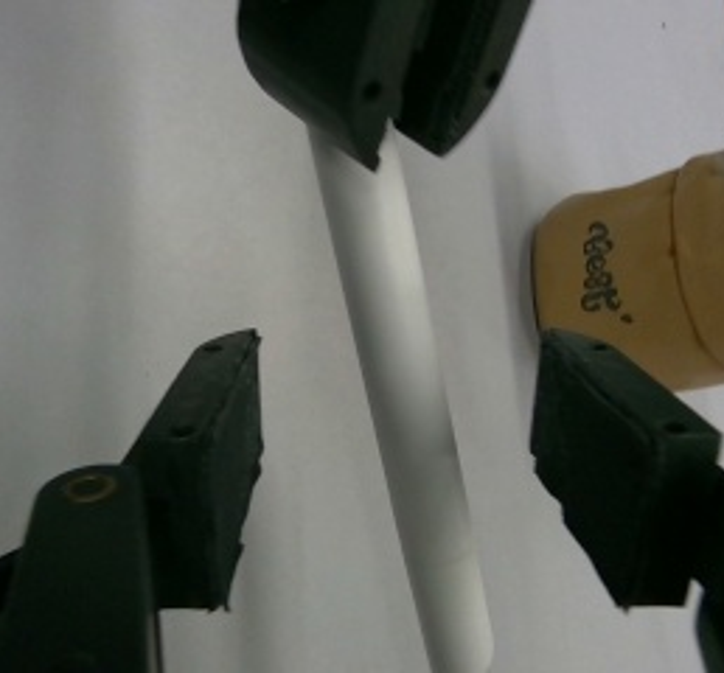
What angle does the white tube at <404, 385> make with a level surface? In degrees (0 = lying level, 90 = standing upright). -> 16 degrees
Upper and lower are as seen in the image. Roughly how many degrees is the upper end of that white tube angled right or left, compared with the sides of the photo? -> left by 12 degrees
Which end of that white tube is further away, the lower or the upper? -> the lower end
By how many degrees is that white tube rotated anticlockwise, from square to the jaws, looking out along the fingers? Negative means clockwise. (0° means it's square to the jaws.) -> 13
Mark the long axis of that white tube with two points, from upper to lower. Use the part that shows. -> <347, 121> and <465, 672>
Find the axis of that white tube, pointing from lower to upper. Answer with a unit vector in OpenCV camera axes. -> x=-0.21, y=-0.95, z=-0.23
